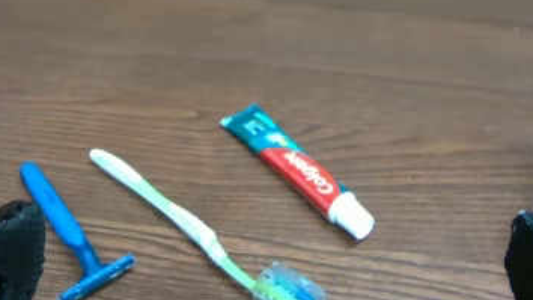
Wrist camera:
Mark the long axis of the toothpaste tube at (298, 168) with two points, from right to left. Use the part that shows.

(369, 233) and (232, 107)

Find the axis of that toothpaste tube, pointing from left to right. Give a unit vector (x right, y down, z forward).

x=0.56, y=0.52, z=-0.64

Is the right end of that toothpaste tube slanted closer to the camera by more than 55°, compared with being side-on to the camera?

no

